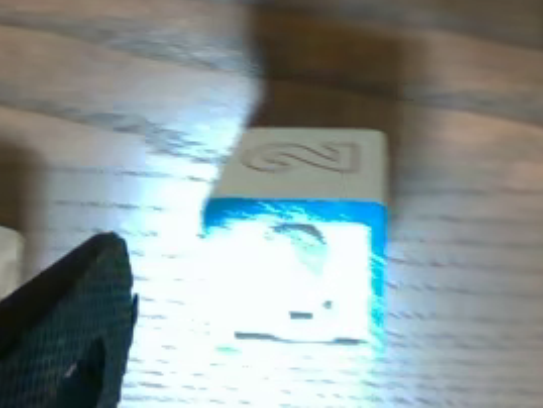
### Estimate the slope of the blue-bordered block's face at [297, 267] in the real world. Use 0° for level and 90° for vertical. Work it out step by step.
Normal (right, down, forward): x=-0.14, y=0.45, z=-0.88
Up: x=-0.16, y=0.45, z=-0.88
Result: 1 deg

